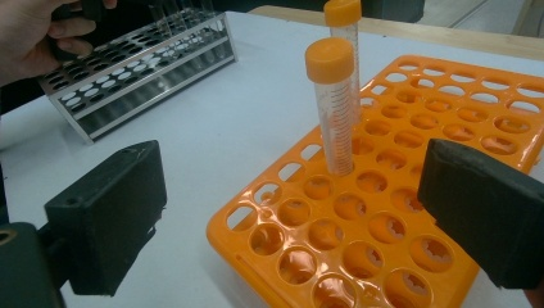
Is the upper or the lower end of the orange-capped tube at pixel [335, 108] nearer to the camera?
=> upper
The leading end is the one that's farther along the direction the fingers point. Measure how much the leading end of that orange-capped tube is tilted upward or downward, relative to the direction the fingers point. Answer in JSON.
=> {"direction": "down", "degrees": 58}
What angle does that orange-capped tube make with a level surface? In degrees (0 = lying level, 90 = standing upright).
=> 84°
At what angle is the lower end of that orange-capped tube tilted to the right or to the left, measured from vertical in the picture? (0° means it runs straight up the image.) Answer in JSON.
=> {"direction": "right", "degrees": 4}
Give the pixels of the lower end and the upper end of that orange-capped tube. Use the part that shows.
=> [339, 175] and [330, 37]
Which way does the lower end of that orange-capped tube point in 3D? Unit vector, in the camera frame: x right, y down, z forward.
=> x=0.22, y=0.62, z=0.75
